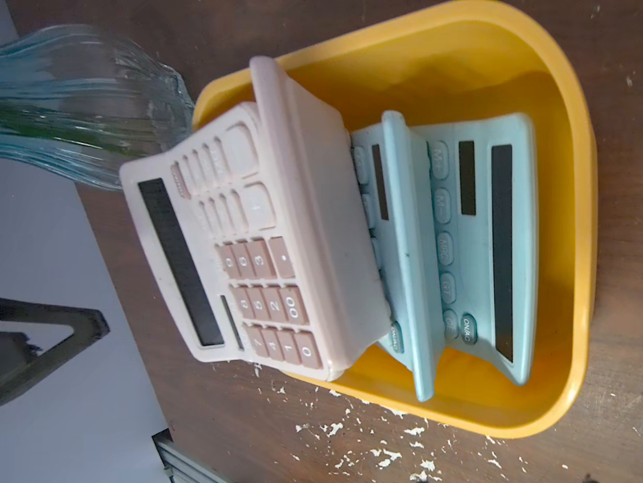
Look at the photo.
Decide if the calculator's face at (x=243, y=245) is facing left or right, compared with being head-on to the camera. Left
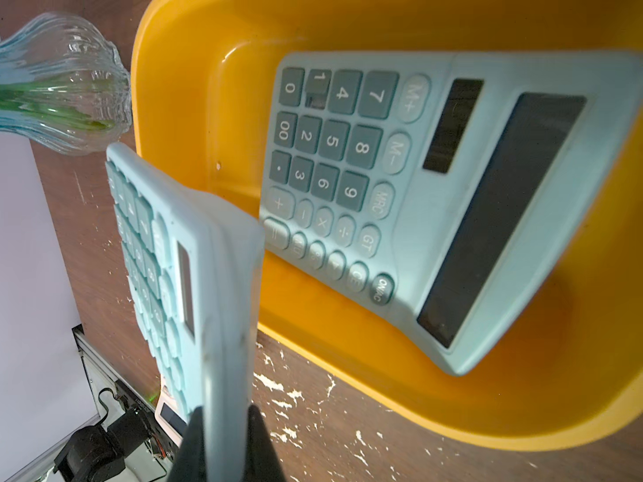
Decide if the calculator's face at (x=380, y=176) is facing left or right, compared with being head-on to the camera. Left
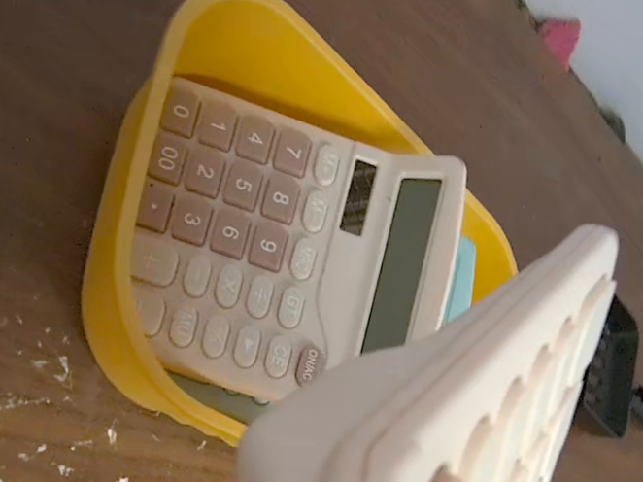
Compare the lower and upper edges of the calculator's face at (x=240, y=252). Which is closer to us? Lower
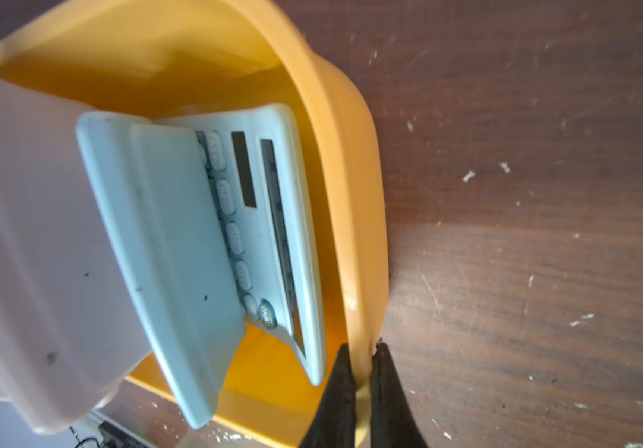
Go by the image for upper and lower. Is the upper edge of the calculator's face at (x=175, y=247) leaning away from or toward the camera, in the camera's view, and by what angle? 3 degrees away
